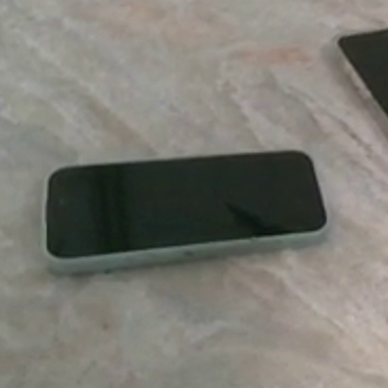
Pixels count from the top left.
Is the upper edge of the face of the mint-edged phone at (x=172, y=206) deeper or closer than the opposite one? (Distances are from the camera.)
deeper
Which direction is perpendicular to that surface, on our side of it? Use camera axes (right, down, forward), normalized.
[-0.03, -0.69, -0.72]
